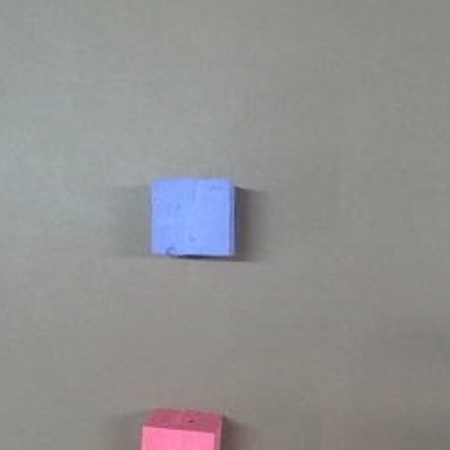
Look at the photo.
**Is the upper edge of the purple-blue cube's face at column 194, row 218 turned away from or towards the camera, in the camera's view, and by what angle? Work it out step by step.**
Normal (right, down, forward): (-0.09, 0.00, -1.00)
Result: Away from the camera by 1°

